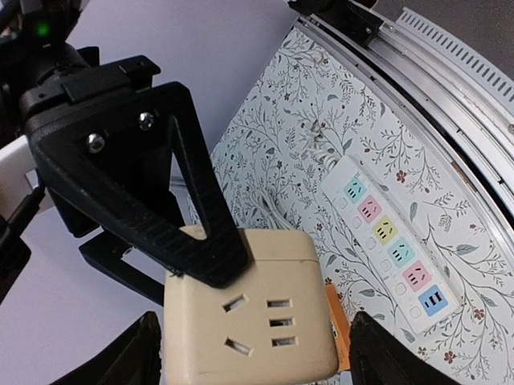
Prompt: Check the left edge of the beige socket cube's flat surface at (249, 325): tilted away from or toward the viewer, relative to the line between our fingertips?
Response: toward

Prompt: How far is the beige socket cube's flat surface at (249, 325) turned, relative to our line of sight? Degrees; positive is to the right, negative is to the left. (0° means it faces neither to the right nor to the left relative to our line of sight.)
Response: 12

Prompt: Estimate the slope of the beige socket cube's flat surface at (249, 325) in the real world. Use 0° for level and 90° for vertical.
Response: 69°

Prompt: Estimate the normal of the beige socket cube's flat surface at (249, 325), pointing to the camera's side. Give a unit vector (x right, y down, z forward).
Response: x=0.23, y=-0.57, z=-0.79

